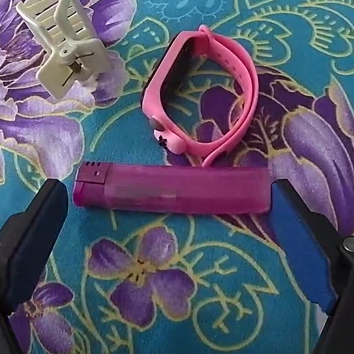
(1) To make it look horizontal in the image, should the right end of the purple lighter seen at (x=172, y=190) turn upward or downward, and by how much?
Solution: Turn it up by 2 degrees
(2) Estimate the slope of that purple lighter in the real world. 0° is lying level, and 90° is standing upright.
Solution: 2 degrees
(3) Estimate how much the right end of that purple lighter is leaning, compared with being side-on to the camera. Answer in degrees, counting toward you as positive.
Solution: 7
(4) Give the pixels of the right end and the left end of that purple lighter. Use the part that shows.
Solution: (x=271, y=190) and (x=73, y=183)
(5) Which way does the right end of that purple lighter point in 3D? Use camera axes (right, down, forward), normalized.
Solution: [0.99, 0.03, -0.10]
